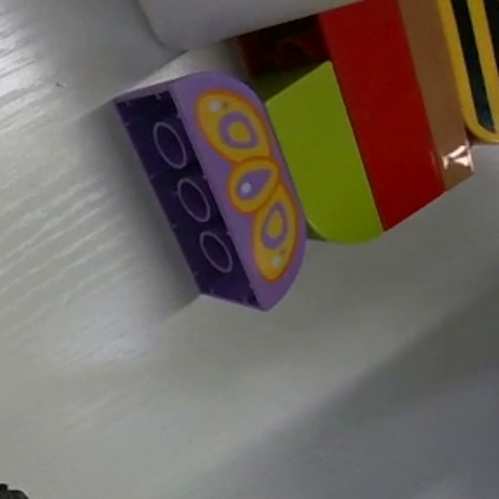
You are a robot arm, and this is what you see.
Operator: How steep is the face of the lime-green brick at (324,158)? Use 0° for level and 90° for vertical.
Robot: 1 deg
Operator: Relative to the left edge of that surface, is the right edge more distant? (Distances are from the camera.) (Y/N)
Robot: Y
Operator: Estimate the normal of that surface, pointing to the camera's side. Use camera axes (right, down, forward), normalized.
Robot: (0.57, 0.12, -0.81)
